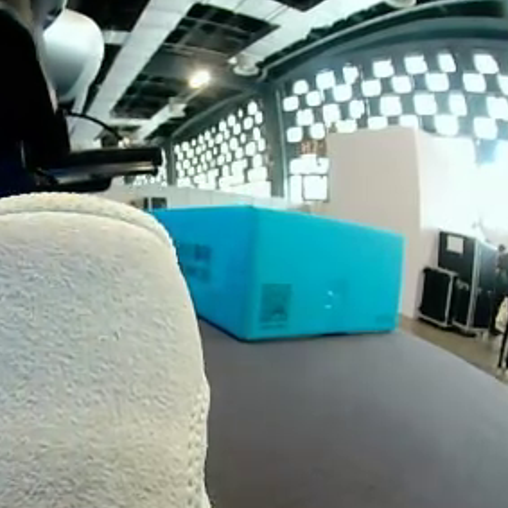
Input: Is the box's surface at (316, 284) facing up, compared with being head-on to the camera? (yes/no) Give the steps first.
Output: Normal (right, down, forward): (0.58, 0.10, -0.81)
Result: No
